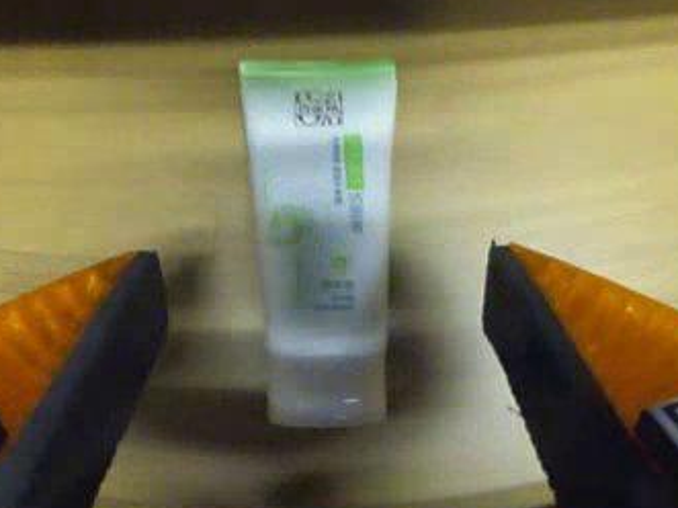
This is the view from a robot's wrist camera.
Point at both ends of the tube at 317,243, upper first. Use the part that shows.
301,59 and 336,425
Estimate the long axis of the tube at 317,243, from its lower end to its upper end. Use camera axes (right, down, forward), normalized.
(-0.09, -1.00, 0.02)
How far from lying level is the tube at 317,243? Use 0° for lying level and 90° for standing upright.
1°
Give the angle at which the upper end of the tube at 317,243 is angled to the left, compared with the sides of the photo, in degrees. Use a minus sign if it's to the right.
5
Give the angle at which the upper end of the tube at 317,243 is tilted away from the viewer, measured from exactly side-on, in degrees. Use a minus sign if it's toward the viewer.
2
